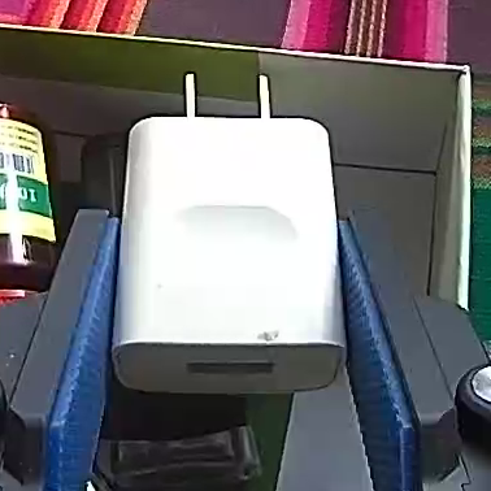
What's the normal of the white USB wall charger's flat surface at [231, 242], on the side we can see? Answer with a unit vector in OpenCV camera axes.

[0.04, -0.46, -0.89]

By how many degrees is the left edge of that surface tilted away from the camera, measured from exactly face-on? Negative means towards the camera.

-2

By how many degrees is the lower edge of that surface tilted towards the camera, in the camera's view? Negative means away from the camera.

28

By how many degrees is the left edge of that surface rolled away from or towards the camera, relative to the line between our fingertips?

0 deg

